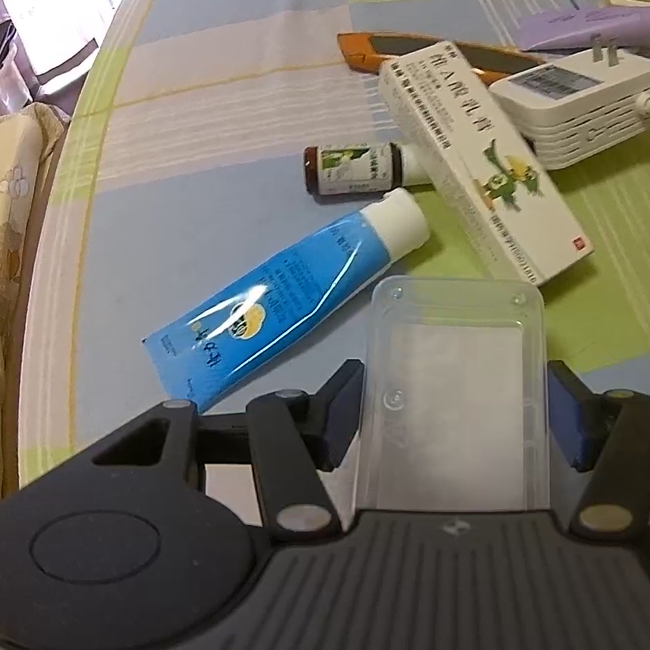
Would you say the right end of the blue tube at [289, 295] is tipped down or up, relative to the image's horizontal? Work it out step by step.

Ends: right [419, 205]; left [161, 386]
Result: Up.

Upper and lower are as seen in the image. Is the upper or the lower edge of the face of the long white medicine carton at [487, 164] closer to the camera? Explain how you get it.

Normal (right, down, forward): x=-0.05, y=-0.17, z=-0.98
Result: Lower.

